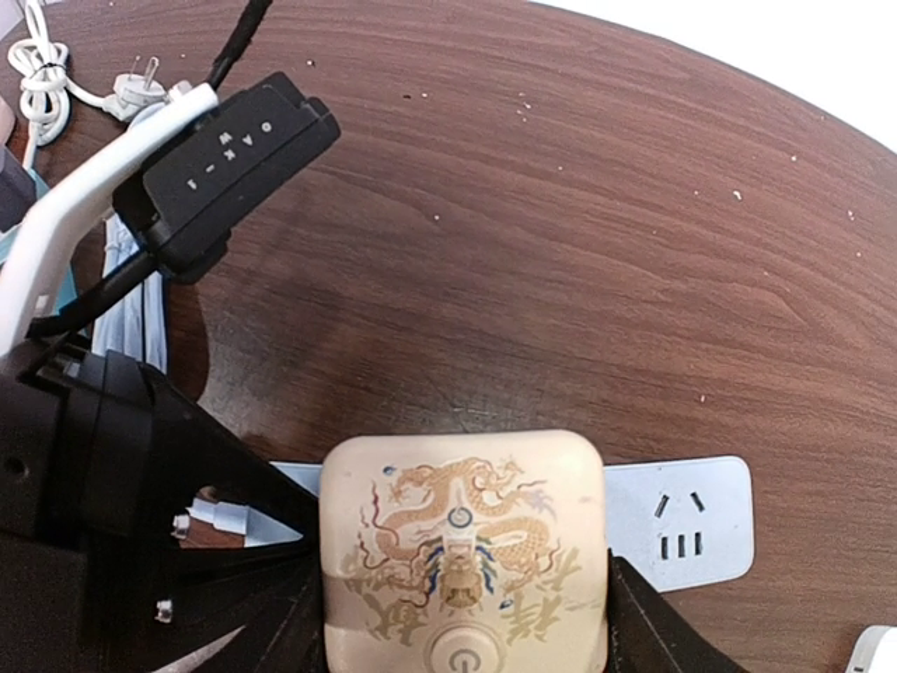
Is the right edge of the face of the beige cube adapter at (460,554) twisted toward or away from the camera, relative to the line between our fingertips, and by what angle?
Away by 1°
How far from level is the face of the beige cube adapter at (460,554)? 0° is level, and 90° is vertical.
6°
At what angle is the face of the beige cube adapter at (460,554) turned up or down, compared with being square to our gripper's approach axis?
Up by 41°
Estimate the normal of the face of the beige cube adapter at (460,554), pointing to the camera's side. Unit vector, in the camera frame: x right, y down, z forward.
x=-0.02, y=-0.30, z=-0.95
